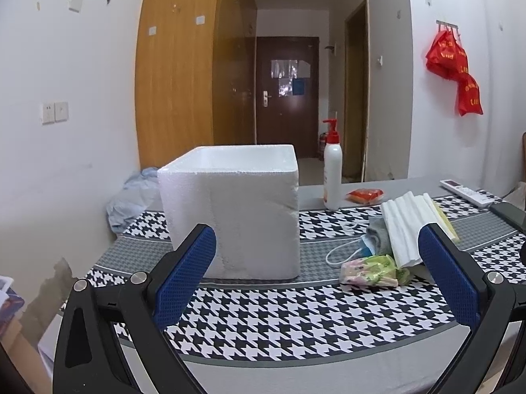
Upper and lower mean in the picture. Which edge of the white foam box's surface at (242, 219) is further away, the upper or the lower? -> Lower.
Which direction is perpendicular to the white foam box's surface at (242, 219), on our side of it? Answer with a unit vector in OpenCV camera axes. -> x=-0.06, y=0.38, z=-0.92
